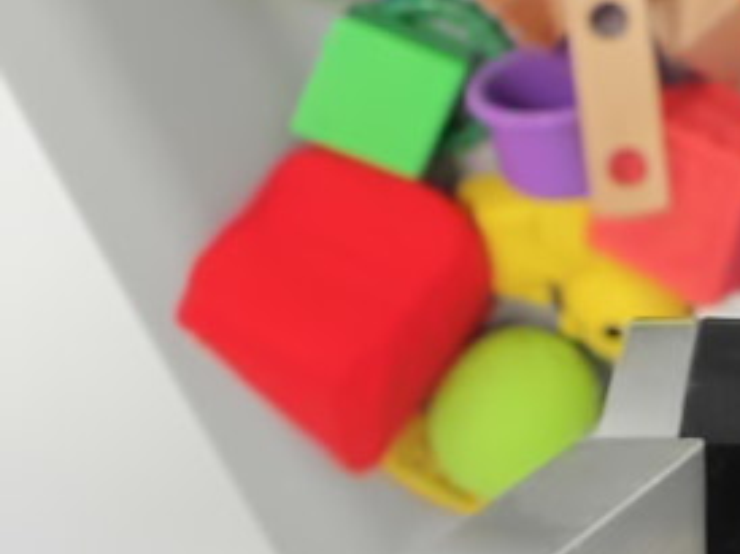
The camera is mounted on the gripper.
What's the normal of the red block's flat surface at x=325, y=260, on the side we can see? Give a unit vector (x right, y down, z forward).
(-0.21, -0.29, -0.93)
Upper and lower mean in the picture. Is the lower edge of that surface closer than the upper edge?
yes
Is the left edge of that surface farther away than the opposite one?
yes
